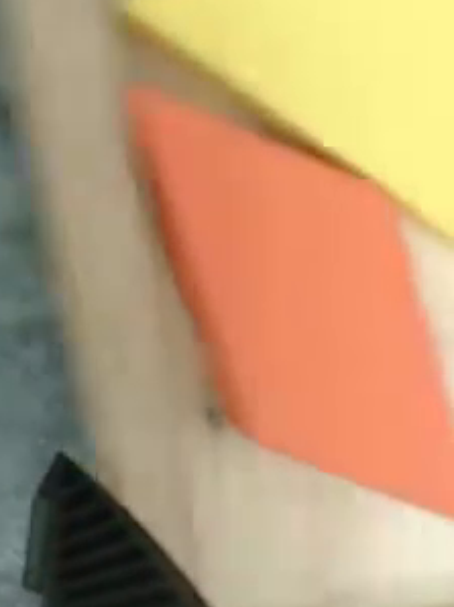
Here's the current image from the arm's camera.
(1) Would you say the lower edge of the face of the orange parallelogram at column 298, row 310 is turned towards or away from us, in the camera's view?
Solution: away
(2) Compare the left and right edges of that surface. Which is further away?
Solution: right
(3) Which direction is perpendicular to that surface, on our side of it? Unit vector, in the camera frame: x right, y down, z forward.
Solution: [0.42, 0.20, -0.88]
